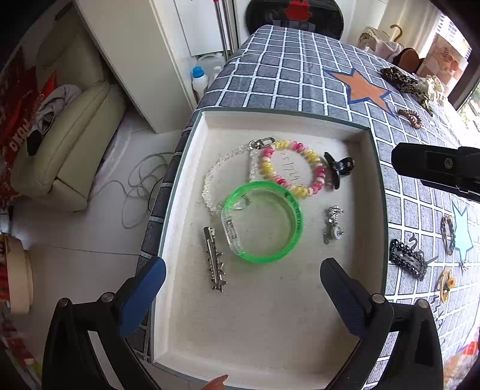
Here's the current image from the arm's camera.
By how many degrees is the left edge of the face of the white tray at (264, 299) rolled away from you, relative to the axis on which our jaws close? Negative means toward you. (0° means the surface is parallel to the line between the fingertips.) 6
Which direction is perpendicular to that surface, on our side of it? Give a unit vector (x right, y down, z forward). (-0.11, -0.35, -0.93)
